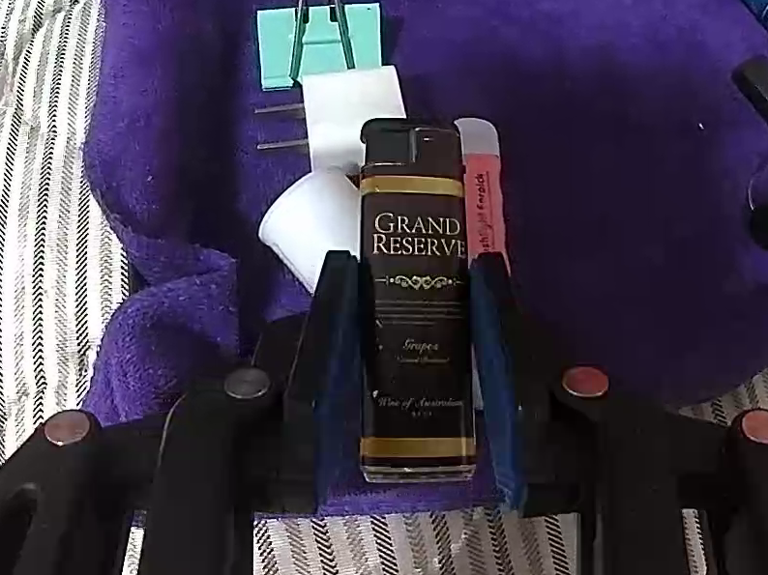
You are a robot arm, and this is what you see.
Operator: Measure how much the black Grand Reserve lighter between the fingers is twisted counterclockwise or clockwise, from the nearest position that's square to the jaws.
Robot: 1 degree counterclockwise
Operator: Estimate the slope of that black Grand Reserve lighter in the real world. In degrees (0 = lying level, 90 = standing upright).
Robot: 3 degrees
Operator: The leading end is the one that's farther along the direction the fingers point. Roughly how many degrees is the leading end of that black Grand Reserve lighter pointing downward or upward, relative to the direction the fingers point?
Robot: 46 degrees upward
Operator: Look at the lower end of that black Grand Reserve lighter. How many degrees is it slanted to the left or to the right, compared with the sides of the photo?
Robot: 1 degree to the right
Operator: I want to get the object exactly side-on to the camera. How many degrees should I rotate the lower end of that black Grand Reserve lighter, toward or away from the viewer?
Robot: Turn it 12 degrees away from the viewer
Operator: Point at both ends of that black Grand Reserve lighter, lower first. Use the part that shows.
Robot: (420, 482) and (413, 119)
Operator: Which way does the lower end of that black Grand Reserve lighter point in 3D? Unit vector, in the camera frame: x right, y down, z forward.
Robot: [0.00, 0.98, -0.21]
